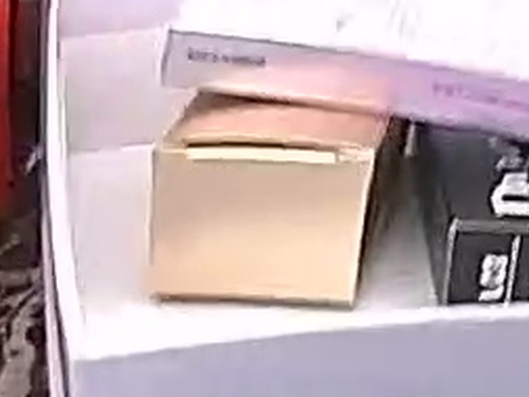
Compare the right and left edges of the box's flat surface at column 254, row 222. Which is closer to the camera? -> right
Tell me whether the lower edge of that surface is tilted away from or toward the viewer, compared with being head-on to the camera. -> away
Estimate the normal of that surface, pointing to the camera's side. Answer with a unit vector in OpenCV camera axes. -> x=-0.15, y=0.37, z=-0.92
